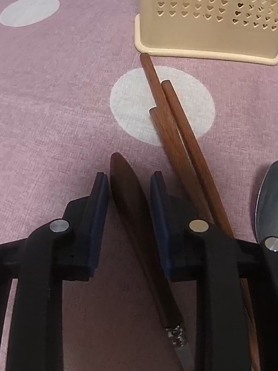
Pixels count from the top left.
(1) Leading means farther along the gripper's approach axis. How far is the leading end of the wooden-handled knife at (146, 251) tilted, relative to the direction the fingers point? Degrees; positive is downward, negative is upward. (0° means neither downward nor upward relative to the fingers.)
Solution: -42
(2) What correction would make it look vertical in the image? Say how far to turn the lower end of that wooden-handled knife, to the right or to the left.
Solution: Turn it left by 19°.
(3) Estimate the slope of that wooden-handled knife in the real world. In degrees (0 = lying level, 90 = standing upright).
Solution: 3°.
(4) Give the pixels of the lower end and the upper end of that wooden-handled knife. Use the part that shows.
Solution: (181, 345) and (114, 153)
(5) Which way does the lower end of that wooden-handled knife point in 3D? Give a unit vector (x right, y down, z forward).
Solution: [0.32, 0.91, -0.26]
